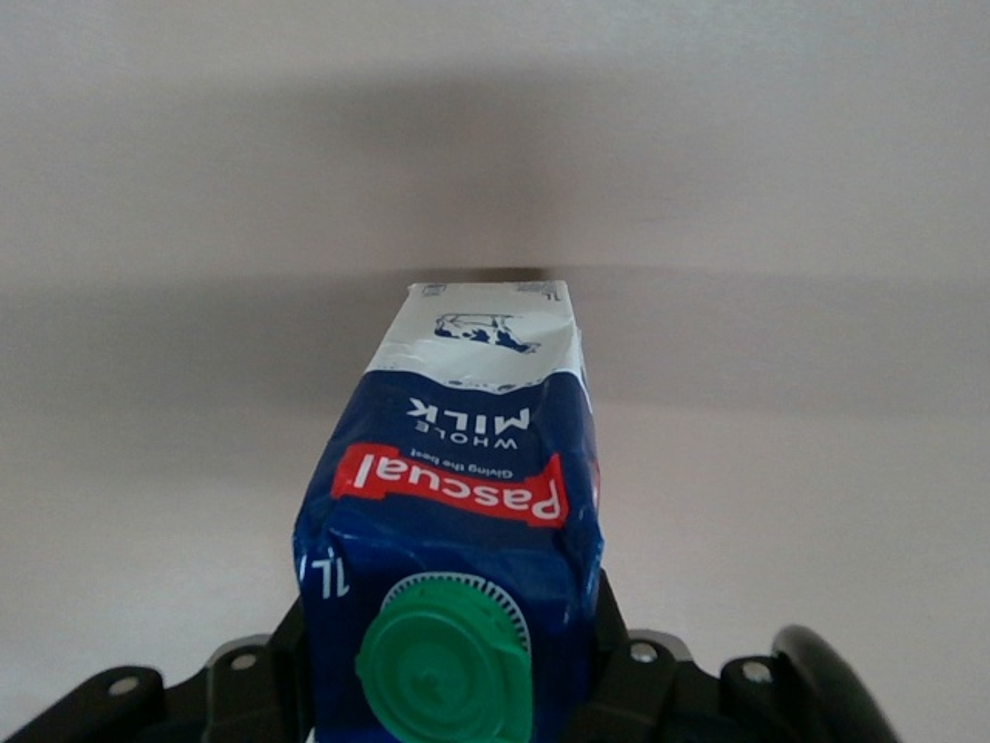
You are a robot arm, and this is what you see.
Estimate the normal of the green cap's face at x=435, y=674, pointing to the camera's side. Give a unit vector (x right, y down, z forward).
x=-0.15, y=0.24, z=-0.96
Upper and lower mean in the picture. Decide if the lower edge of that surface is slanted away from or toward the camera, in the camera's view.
away
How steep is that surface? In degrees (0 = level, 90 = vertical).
15°
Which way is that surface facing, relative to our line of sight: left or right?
left
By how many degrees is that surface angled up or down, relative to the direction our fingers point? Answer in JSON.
{"direction": "down", "degrees": 8}
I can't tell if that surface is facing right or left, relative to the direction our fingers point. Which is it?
left
